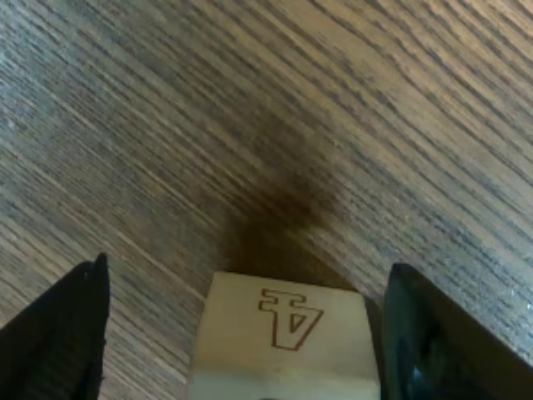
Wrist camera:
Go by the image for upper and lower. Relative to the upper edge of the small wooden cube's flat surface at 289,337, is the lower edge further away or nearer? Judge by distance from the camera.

nearer

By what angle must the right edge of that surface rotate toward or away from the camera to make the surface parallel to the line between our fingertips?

turn it 6 degrees toward the camera

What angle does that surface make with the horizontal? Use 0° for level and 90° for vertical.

88 degrees

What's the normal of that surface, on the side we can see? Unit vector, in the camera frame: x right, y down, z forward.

(0.12, -0.94, -0.33)

